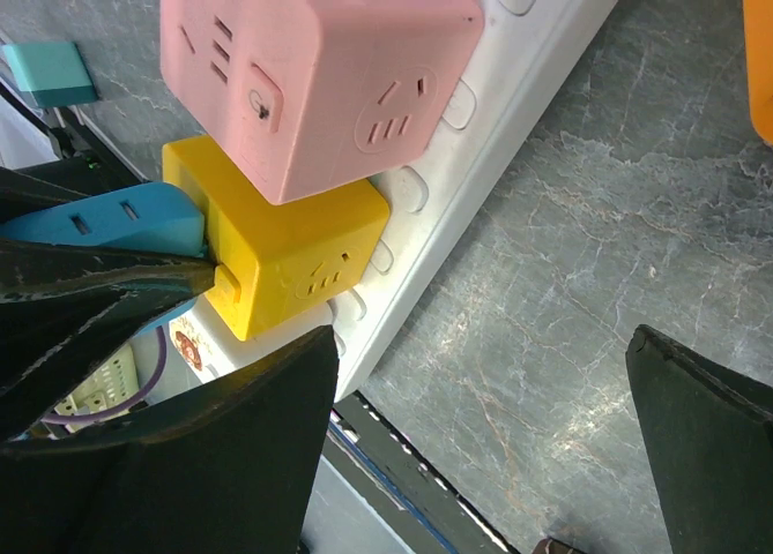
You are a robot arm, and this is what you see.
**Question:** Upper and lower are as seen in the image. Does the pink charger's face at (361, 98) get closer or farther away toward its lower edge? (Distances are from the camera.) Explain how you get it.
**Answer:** Normal (right, down, forward): [0.62, 0.71, -0.33]
Result: farther away

